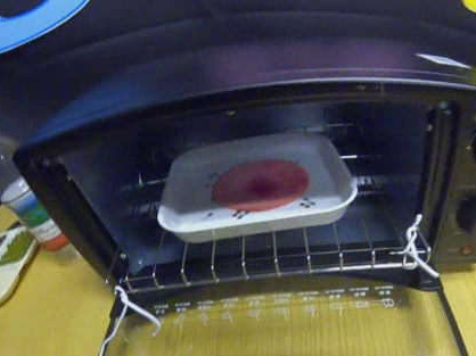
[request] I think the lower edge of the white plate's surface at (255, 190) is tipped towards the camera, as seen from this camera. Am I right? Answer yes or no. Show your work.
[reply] Normal (right, down, forward): [-0.22, -0.76, -0.61]
Result: Yes
